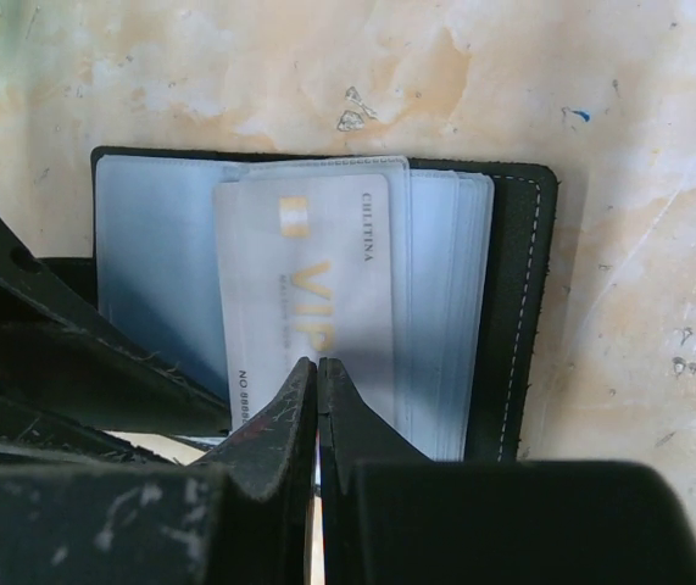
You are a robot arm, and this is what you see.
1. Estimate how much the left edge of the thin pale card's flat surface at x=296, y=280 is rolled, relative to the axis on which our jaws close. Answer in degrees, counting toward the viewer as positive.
-22
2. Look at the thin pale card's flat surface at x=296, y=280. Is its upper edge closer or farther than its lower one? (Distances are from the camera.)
Closer.
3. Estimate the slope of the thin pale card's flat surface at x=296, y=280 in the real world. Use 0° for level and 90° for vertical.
7 degrees.
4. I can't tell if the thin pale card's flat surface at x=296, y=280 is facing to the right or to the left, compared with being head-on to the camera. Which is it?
Left.
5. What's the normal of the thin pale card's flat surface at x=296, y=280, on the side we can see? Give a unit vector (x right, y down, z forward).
[-0.34, 0.17, -0.92]
